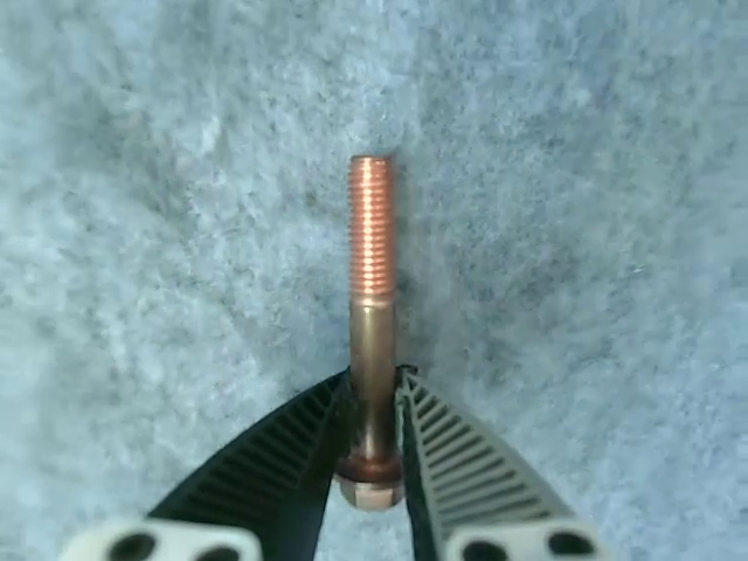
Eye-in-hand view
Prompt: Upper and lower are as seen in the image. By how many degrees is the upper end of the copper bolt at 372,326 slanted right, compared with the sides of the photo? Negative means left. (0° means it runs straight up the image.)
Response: 0

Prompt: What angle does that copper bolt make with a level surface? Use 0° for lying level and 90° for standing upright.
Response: 11°.

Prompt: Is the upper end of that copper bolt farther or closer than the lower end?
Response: Closer.

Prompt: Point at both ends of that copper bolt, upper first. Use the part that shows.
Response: 372,156 and 373,507

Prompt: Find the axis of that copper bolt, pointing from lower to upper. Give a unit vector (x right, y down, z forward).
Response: x=0.00, y=-0.96, z=-0.27

